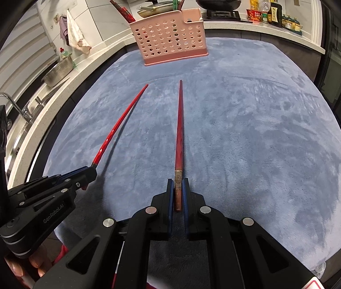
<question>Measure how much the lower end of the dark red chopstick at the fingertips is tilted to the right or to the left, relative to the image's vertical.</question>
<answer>2° to the left.</answer>
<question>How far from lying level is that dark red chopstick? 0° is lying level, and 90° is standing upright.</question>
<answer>9°.</answer>
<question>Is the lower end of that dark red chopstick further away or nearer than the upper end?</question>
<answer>Nearer.</answer>
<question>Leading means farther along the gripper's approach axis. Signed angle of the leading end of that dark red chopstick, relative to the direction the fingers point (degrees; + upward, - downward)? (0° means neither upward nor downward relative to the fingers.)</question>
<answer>35</answer>
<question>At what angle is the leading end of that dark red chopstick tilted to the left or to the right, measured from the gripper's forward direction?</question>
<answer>2° to the right.</answer>
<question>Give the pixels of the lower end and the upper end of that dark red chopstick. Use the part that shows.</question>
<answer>(177, 211) and (181, 80)</answer>
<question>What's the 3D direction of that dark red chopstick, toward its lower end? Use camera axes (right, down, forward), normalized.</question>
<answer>x=-0.07, y=0.74, z=-0.67</answer>
